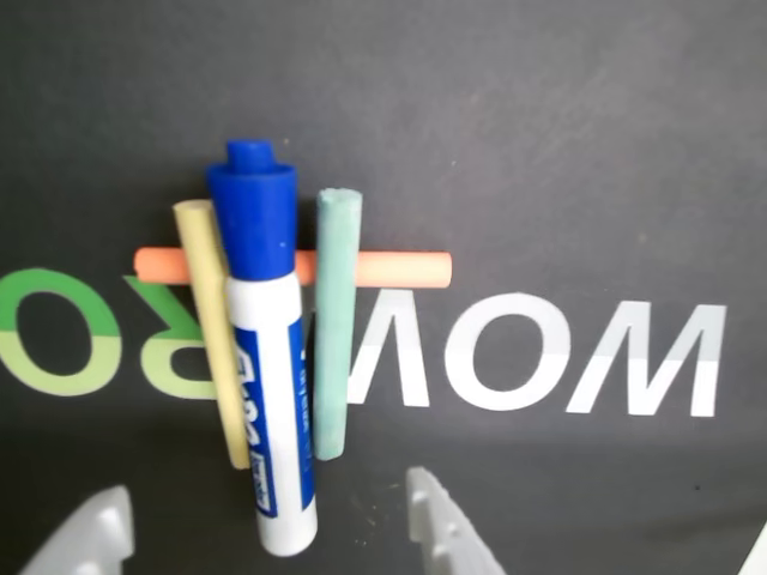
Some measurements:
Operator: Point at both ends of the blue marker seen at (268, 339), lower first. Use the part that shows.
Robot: (292, 554) and (246, 140)
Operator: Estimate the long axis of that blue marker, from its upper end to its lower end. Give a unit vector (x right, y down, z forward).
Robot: [-0.02, 0.91, 0.42]
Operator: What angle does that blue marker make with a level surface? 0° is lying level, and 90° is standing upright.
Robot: 6°
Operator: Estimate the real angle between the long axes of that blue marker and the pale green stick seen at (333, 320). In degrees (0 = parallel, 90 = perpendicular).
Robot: 4°
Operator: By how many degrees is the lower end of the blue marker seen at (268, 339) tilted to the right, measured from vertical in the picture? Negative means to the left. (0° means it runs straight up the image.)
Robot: 6
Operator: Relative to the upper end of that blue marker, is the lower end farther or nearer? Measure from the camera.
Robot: farther
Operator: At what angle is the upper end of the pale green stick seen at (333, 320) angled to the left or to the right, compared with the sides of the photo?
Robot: to the right by 3°
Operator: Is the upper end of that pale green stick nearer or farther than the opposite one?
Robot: nearer
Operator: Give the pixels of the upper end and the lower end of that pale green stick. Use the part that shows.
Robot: (339, 189) and (327, 459)
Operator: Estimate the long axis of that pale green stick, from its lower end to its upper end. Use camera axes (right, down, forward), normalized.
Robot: [0.09, -0.89, -0.45]
